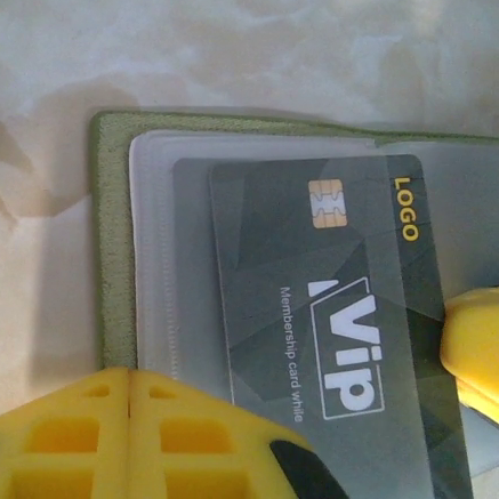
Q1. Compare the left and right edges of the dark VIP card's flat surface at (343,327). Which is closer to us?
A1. Left

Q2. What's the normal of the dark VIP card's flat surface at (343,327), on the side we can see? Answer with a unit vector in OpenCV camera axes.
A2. (0.39, -0.06, -0.92)

